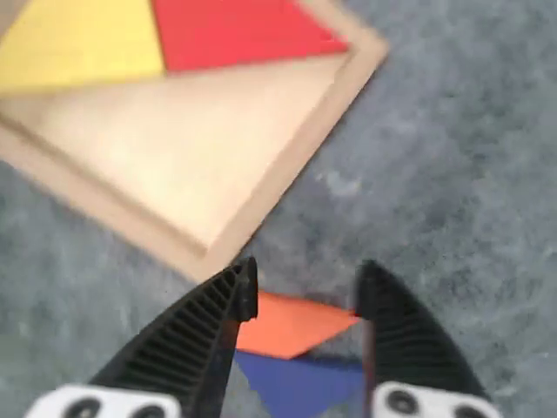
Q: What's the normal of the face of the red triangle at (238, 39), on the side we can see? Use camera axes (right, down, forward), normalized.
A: [0.10, 0.11, -0.99]
